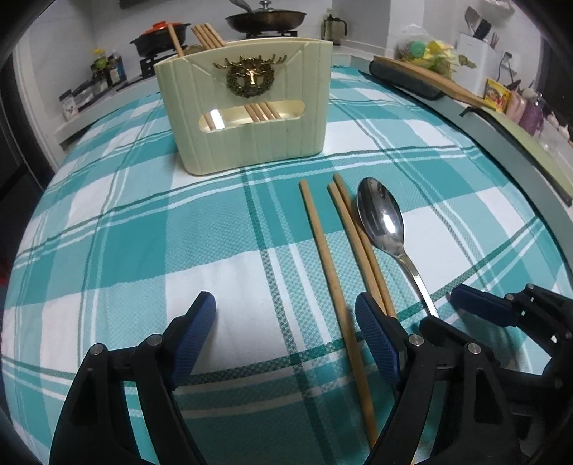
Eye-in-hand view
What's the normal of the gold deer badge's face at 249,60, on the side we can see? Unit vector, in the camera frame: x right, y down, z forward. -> x=0.23, y=0.78, z=-0.59
